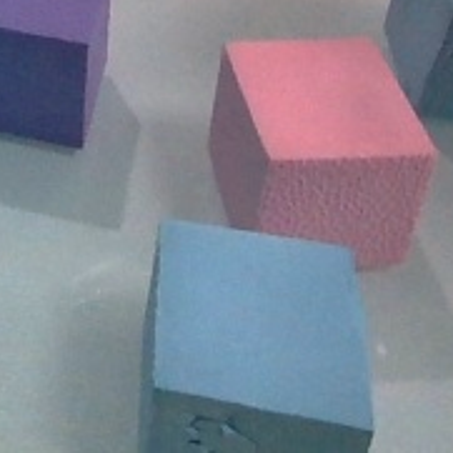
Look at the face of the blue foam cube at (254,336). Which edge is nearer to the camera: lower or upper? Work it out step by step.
Normal (right, down, forward): [0.13, -0.64, -0.75]
Result: Lower
